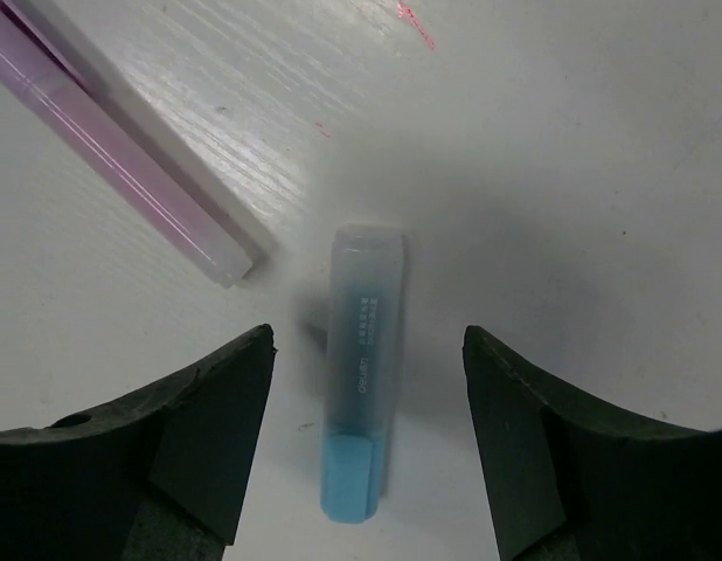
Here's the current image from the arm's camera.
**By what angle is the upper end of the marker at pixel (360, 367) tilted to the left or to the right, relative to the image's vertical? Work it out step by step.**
Ends: upper (369, 226); lower (350, 523)
Result: to the right by 4 degrees

